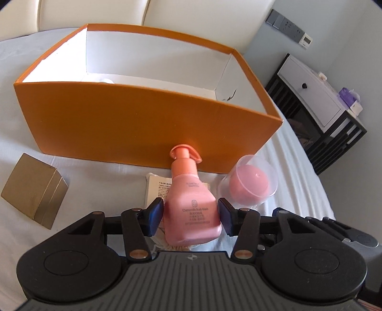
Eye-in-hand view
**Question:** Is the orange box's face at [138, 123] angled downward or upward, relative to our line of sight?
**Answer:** down

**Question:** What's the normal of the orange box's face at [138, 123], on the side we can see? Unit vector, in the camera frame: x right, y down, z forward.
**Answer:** [0.08, 0.80, -0.60]

